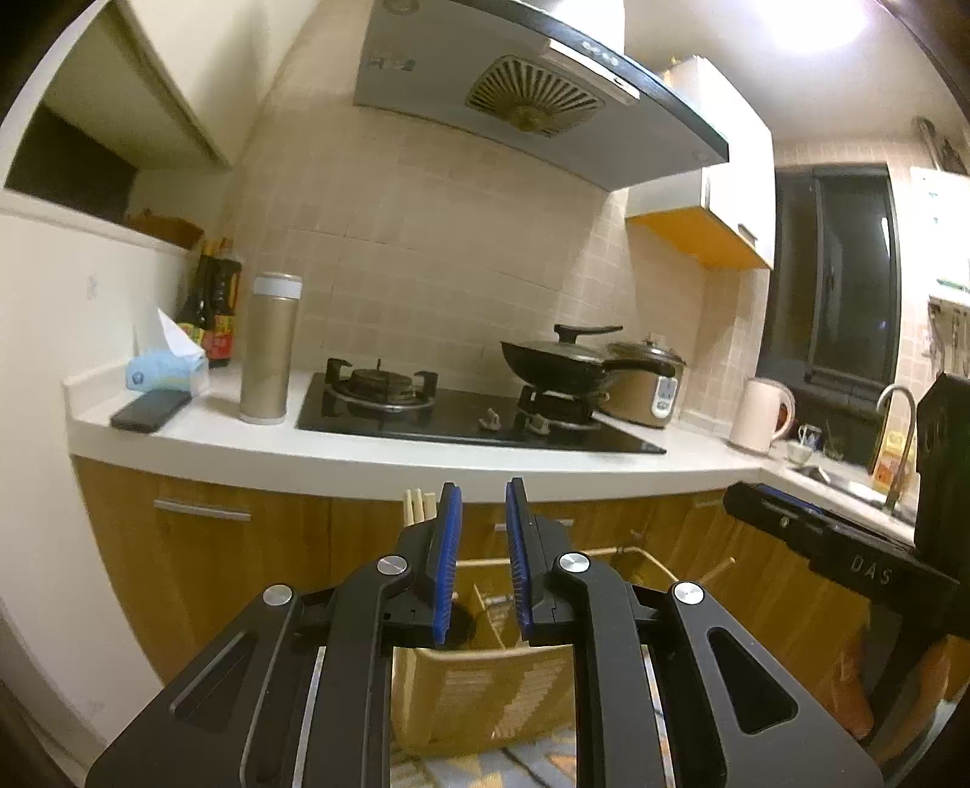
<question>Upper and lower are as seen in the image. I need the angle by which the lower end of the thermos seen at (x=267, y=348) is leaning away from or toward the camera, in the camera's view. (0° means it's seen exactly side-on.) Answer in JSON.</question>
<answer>{"direction": "away", "degrees": 6}</answer>
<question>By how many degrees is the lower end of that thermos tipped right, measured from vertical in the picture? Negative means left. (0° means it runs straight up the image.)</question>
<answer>-7</answer>
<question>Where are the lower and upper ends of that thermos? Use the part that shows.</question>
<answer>(x=261, y=424) and (x=279, y=273)</answer>
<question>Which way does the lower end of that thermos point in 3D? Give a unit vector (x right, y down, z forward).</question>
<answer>x=-0.18, y=0.97, z=0.13</answer>
